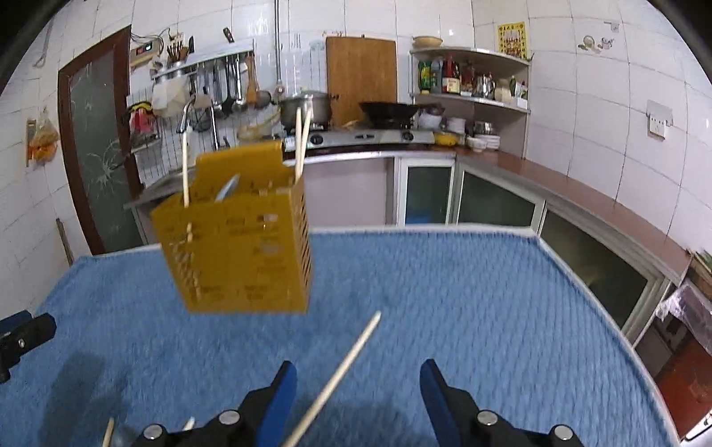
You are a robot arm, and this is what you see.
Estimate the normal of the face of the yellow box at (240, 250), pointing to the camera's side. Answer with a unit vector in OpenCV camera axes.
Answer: (0.02, 0.41, -0.91)
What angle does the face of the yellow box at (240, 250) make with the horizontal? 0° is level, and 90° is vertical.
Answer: 89°
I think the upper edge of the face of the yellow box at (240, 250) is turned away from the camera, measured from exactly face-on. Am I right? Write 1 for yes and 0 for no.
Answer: 0
